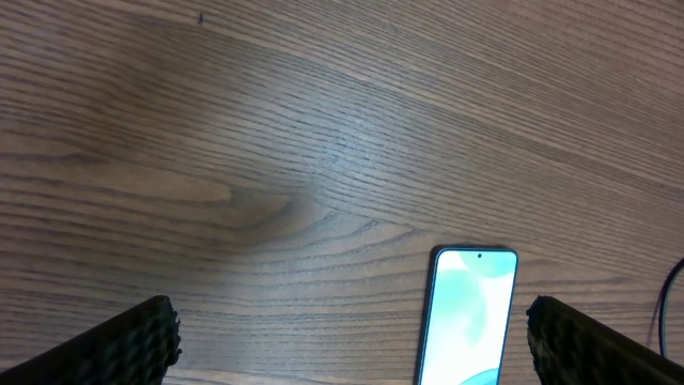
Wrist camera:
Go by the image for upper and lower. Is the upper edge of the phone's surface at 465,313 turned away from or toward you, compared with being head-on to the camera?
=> toward me
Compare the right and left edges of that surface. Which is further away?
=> the right edge
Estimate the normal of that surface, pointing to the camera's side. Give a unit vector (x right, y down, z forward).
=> (0.24, 0.12, -0.96)
